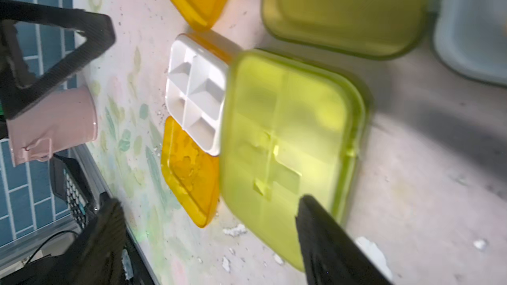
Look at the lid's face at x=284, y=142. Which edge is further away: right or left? left
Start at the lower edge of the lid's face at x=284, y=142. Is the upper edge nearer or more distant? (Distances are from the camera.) nearer
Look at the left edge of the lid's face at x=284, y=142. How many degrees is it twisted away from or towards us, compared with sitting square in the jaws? 49 degrees away
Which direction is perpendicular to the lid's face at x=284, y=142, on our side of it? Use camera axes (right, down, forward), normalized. x=-0.64, y=0.34, z=-0.69
